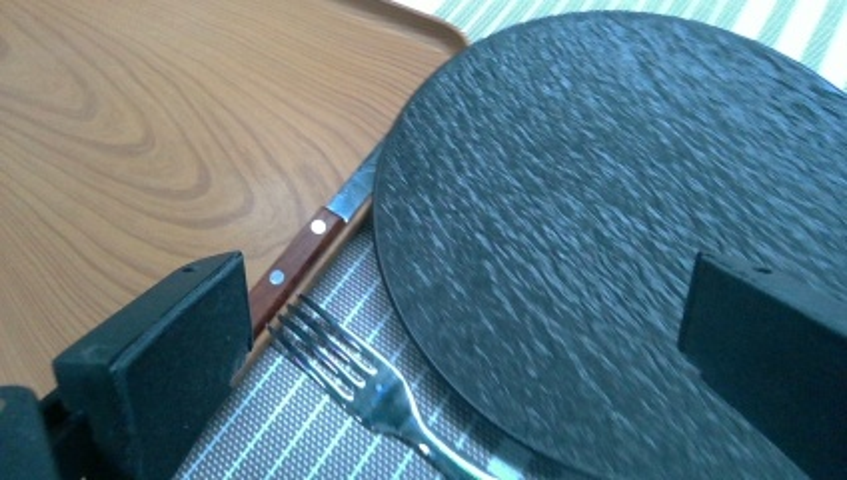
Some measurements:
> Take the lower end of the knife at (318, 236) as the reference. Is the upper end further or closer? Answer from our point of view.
Further
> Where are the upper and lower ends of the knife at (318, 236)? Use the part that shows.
(390, 151) and (242, 328)
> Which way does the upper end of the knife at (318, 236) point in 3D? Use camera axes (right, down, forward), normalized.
(0.54, -0.75, 0.37)
